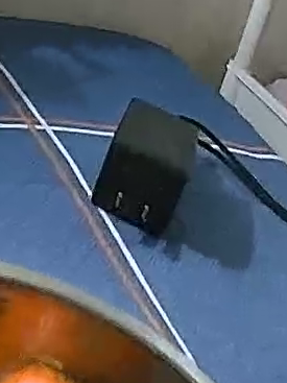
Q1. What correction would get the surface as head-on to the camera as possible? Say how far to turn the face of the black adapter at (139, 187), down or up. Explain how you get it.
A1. Normal (right, down, forward): (-0.12, 0.44, -0.89)
Result: Turn it 26° up

